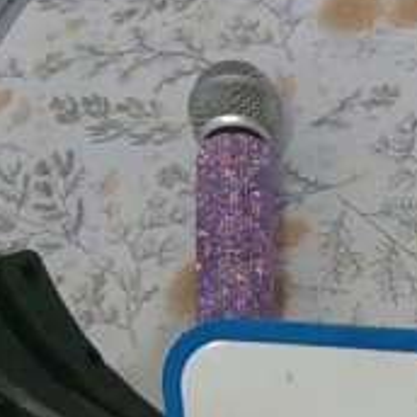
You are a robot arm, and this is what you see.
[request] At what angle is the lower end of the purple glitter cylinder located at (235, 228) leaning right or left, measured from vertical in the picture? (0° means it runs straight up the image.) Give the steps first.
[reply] Ends: lower (239, 321); upper (231, 131)
Result: Right by 3 degrees
